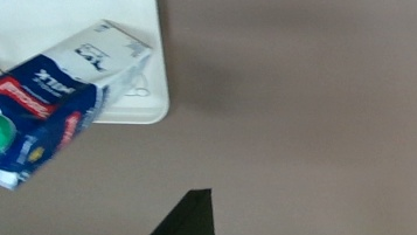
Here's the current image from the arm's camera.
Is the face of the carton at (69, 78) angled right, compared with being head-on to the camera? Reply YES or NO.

YES

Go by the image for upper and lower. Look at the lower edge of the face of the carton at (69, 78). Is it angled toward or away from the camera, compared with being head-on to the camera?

Toward the camera.

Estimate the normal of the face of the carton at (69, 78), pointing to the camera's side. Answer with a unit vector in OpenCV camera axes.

(0.44, -0.64, -0.63)

